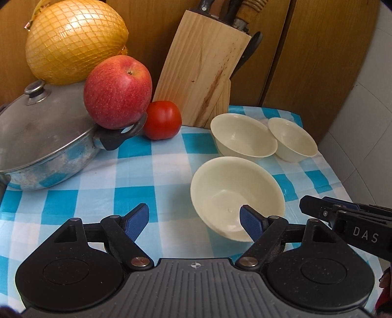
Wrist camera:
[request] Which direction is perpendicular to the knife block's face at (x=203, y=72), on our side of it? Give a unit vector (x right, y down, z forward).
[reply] x=0.01, y=0.70, z=-0.71
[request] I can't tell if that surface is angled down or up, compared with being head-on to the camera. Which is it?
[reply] Down
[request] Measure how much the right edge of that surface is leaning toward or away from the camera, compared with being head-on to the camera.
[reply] Away by 2 degrees
